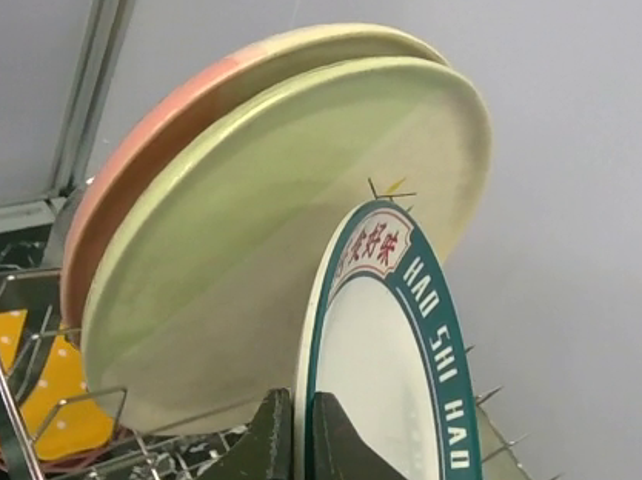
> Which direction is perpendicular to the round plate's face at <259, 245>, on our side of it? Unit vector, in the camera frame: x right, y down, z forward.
(0.59, 0.59, -0.55)
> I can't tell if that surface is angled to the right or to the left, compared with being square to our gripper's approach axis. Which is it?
To the right
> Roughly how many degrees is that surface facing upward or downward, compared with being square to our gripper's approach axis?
Downward by 5 degrees
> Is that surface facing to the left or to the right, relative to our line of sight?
To the right
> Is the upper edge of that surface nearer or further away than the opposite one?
Nearer
